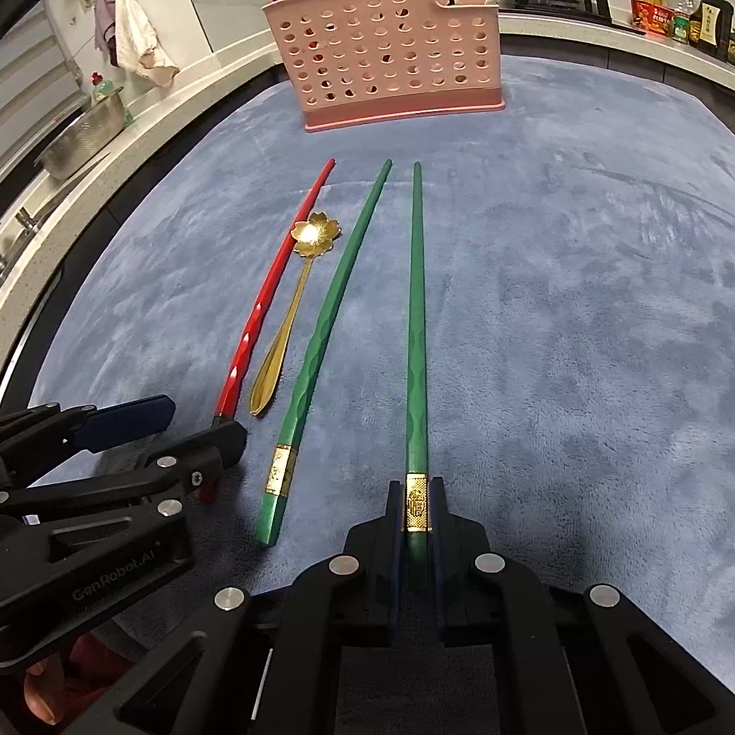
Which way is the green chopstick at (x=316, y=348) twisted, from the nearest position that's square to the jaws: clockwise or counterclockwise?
CW
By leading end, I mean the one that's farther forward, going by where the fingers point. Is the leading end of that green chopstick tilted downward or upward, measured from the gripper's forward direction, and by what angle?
52 deg up
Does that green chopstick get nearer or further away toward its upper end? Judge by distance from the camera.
Further away
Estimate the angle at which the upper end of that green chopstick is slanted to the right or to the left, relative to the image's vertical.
18 deg right
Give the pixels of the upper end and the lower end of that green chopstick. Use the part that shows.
(x=390, y=159) and (x=265, y=546)
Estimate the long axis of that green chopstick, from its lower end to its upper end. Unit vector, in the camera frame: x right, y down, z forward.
[0.21, -0.87, 0.45]
